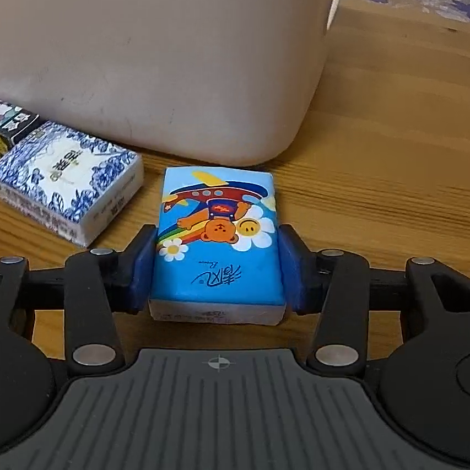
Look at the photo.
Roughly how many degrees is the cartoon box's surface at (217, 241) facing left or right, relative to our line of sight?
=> Right by 2°.
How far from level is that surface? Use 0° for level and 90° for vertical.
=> 2°.
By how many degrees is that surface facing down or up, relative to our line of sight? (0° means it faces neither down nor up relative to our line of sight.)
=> Up by 36°.
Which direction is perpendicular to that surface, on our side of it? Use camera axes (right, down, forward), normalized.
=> (0.06, -0.59, -0.80)
